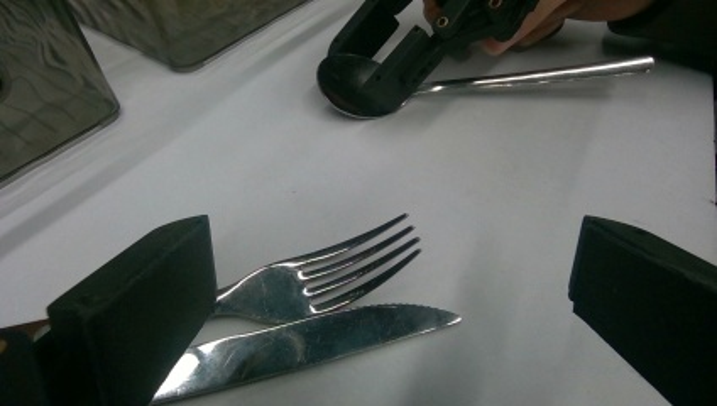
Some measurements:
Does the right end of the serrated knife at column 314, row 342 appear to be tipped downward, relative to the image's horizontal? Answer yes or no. no
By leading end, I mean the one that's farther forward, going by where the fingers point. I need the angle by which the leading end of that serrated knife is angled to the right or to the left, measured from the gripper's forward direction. to the right by 74 degrees
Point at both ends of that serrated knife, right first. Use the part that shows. column 455, row 306 and column 152, row 382
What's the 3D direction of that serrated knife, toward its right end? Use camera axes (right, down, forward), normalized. x=0.96, y=-0.16, z=0.24
